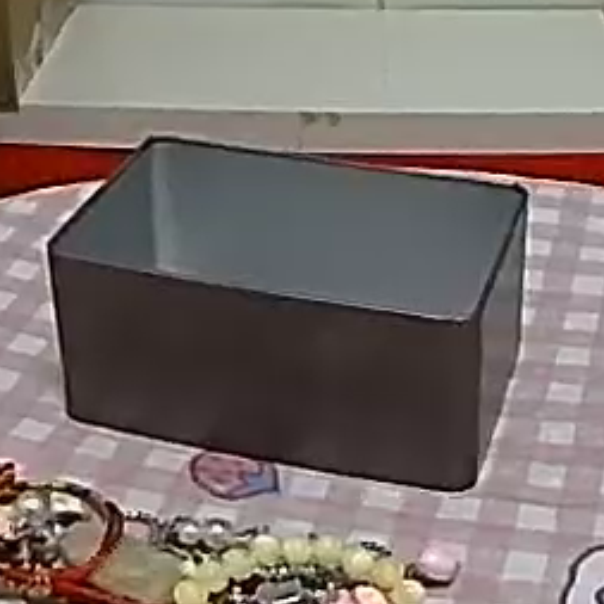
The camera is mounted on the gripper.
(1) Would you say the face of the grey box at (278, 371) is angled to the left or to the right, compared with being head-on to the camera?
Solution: left
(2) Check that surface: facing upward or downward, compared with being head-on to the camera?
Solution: down
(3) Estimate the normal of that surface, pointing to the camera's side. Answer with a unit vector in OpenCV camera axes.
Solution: [-0.29, 0.50, -0.81]
